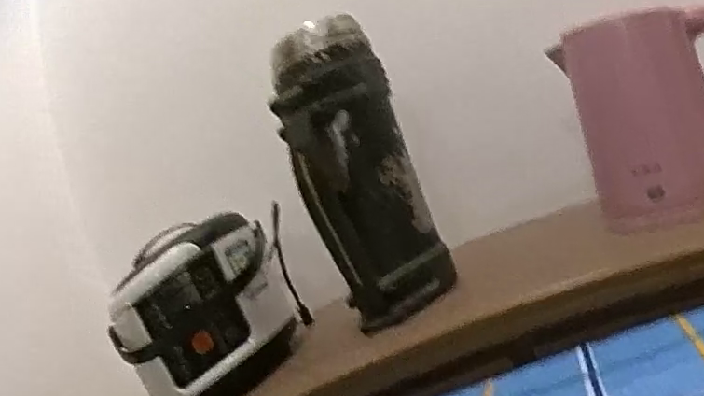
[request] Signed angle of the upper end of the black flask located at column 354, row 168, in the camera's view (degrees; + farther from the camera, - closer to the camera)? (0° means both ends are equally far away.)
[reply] 3
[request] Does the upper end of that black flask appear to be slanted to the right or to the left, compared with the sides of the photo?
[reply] to the left
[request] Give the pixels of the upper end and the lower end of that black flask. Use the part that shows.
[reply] column 300, row 25 and column 418, row 311
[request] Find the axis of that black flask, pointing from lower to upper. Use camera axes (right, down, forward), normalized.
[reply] (-0.44, -0.90, 0.00)
